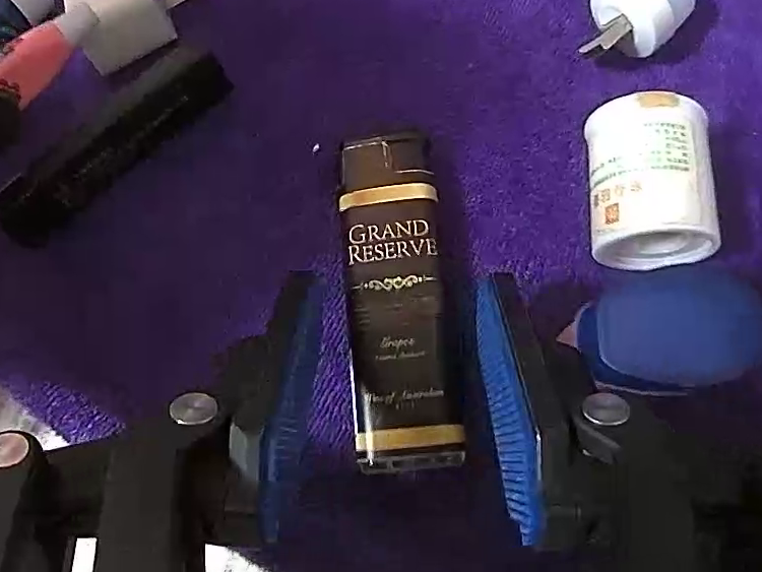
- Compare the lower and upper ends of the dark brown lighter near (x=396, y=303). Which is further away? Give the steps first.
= Ends: upper (x=384, y=134); lower (x=408, y=471)
Axis, lower to upper (right, down, forward): (-0.06, -0.96, 0.26)
Result: Upper.
